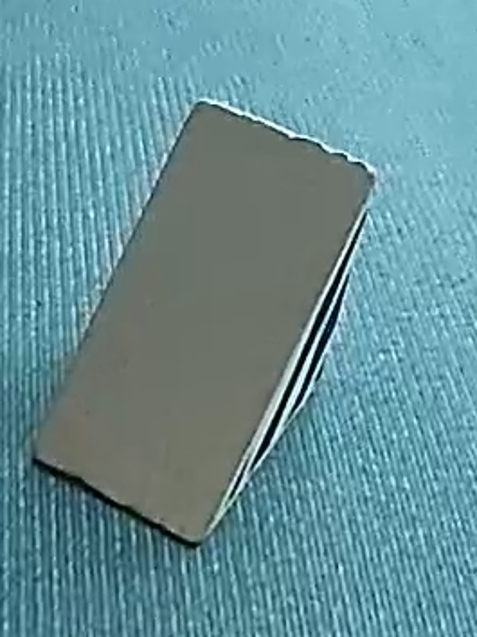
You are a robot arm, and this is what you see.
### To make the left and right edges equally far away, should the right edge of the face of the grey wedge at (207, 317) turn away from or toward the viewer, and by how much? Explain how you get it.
Normal (right, down, forward): x=-0.30, y=-0.16, z=-0.94
Result: Turn it away from the viewer by 19 degrees.

